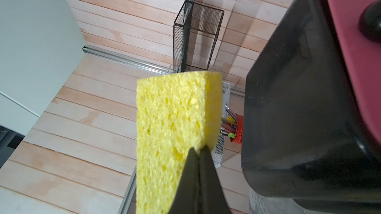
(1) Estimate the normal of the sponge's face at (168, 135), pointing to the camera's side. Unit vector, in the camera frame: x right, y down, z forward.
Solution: x=-0.72, y=0.06, z=-0.70
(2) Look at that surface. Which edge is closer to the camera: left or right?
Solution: Right.
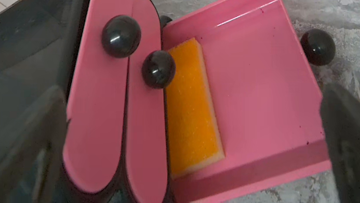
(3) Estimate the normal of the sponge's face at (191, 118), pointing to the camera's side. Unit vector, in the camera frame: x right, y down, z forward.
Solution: x=-0.52, y=-0.32, z=-0.79
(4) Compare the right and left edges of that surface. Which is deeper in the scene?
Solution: Left.
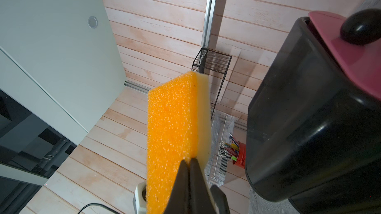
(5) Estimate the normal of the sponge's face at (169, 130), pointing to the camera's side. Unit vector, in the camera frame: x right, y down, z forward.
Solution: x=-0.70, y=-0.13, z=-0.70
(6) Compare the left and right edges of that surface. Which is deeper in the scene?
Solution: Left.
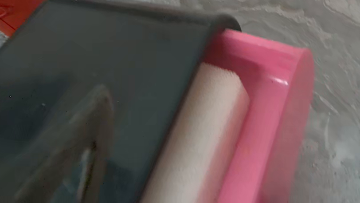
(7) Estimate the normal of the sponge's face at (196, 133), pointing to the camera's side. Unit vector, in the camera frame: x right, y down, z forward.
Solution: x=-0.11, y=-0.30, z=-0.95
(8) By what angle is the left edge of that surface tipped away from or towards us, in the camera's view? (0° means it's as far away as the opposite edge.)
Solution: Away by 4°.
